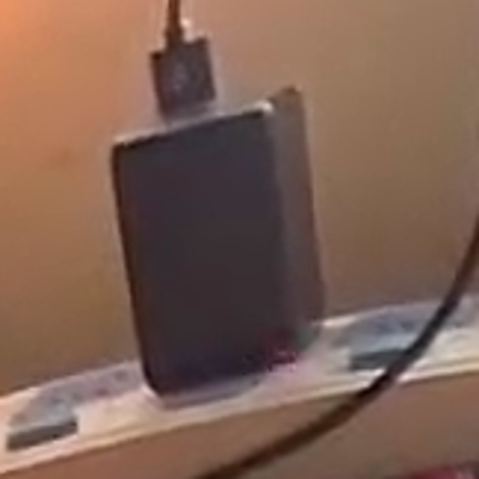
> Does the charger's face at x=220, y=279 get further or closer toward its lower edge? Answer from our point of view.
further
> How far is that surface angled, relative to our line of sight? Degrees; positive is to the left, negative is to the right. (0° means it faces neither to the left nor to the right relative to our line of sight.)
8
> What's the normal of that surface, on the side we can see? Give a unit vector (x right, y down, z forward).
x=-0.13, y=0.21, z=-0.97
